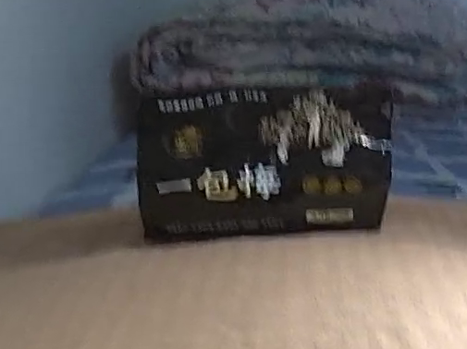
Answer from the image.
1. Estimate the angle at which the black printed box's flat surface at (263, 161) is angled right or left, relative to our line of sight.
6° right
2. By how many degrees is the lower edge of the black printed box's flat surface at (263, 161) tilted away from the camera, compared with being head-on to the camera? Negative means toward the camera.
-2
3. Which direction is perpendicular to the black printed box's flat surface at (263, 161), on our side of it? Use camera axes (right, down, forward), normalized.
x=0.06, y=-0.01, z=-1.00
